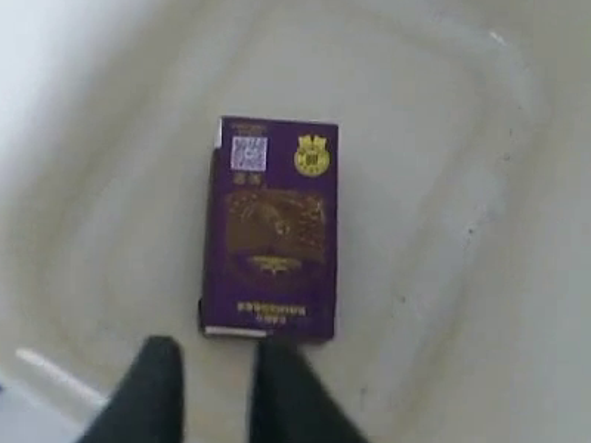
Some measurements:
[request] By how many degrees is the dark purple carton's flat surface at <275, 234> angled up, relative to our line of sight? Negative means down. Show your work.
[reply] Normal (right, down, forward): (0.08, -0.20, -0.98)
Result: 11
